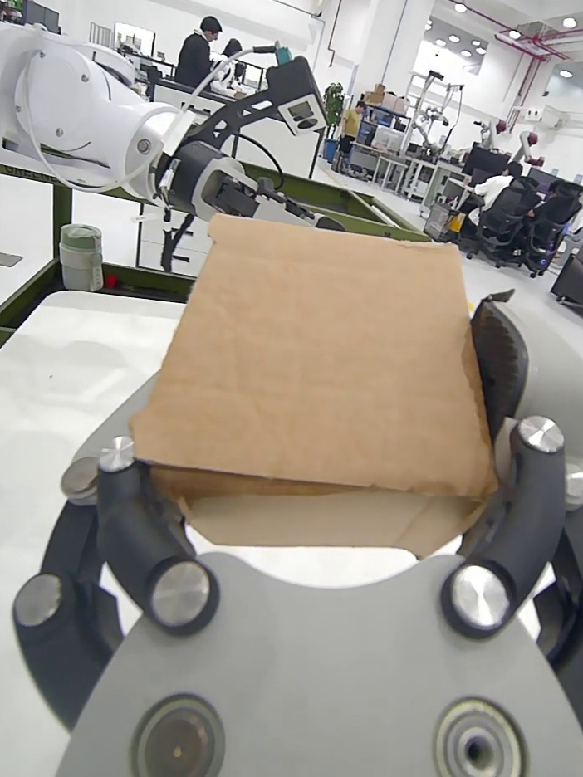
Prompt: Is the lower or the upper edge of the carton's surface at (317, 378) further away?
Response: upper

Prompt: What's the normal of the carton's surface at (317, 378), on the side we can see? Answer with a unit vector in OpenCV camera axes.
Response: (-0.03, -0.47, -0.88)

